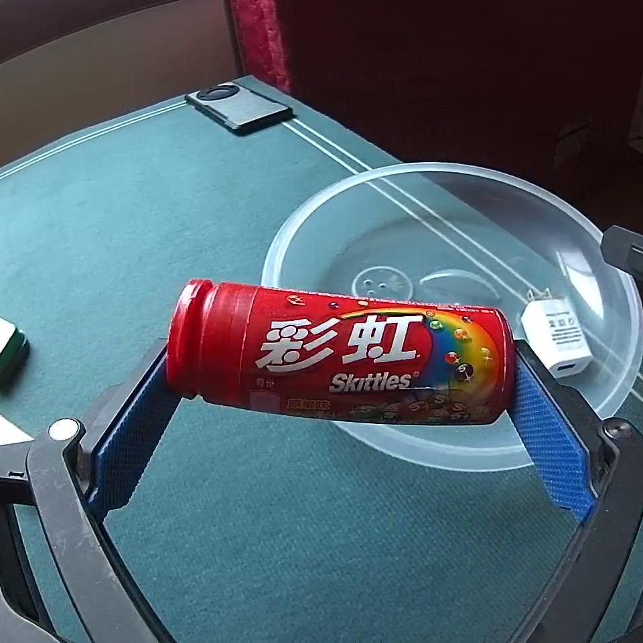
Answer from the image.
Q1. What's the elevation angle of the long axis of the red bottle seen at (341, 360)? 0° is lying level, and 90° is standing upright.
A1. 7°

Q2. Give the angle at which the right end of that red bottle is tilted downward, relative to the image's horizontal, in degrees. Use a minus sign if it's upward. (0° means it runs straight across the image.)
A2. 6

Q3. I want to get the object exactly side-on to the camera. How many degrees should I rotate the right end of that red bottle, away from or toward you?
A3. turn it 4° toward me

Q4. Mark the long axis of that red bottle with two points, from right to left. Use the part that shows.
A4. (514, 371) and (169, 333)

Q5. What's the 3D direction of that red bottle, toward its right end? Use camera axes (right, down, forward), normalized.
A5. (0.99, 0.12, 0.00)

